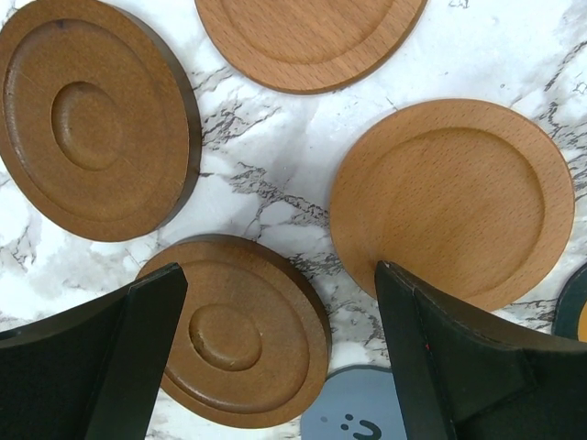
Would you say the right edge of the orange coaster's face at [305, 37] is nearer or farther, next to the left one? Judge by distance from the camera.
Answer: nearer
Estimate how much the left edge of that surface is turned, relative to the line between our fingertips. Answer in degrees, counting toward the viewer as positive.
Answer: -14
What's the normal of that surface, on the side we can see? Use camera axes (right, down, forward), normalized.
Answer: x=-0.25, y=0.24, z=-0.94
